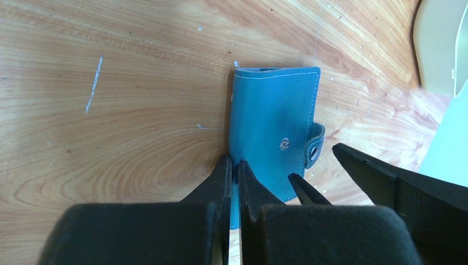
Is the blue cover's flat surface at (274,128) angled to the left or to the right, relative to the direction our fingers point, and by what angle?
to the right by 42 degrees
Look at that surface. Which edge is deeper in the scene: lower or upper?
the lower edge
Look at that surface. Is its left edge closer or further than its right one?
closer
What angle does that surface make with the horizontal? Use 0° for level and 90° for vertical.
1 degree
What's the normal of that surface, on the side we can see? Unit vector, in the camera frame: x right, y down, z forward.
[0.61, 0.33, -0.72]
